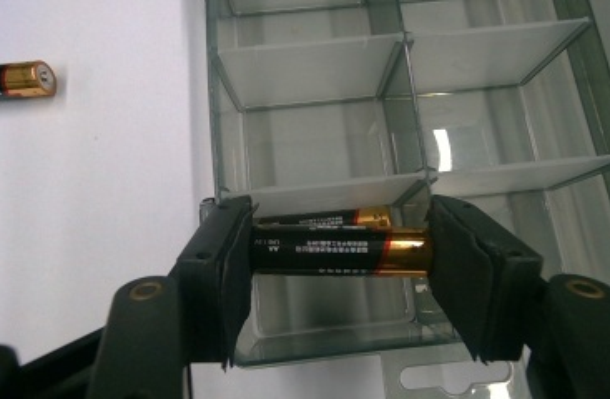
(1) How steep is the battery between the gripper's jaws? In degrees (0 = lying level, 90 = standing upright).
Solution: 0°.
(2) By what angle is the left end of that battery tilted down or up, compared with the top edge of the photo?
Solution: 0°.
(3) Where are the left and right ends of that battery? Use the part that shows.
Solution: column 250, row 251 and column 431, row 252
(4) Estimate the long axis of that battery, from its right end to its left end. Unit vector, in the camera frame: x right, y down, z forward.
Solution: x=-1.00, y=0.00, z=0.02
